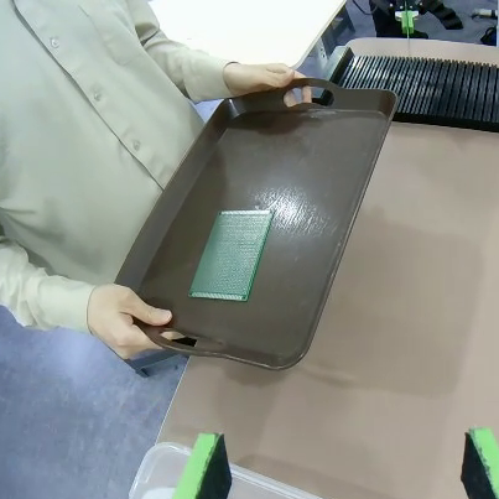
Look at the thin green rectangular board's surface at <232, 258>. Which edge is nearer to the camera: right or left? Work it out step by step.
Normal (right, down, forward): [-0.43, -0.52, -0.74]
Result: right
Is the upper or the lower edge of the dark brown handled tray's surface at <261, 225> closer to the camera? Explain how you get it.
Normal (right, down, forward): [-0.41, -0.52, -0.74]
Result: lower
